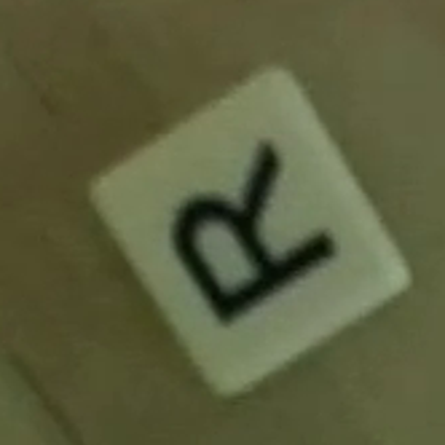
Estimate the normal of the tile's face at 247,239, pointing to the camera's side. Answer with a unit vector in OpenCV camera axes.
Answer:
[-0.28, -0.08, -0.96]
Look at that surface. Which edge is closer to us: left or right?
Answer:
Right
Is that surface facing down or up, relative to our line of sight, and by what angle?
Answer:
4 degrees up
